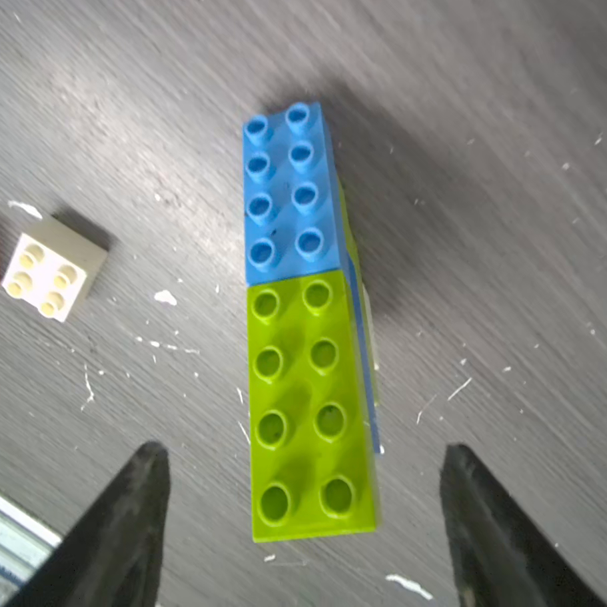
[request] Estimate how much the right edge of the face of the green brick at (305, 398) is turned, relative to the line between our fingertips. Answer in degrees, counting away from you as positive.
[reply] -11
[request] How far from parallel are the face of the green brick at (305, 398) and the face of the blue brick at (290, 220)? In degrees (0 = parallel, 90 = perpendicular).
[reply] 1°
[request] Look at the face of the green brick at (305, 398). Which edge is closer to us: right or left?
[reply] Right
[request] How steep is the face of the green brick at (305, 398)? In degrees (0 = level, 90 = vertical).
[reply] 50°
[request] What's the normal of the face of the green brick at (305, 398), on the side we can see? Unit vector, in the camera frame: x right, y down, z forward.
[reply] (-0.24, -0.29, -0.92)
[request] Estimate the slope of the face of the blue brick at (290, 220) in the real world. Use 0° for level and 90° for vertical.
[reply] 51°
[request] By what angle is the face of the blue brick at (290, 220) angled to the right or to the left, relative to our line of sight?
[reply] 18° left
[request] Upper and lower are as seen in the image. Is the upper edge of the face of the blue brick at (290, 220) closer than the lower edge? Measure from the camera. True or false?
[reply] False
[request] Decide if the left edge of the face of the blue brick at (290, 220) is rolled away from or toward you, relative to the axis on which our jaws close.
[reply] Away
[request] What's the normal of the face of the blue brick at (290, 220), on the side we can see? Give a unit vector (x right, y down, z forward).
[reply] (-0.25, -0.31, -0.92)
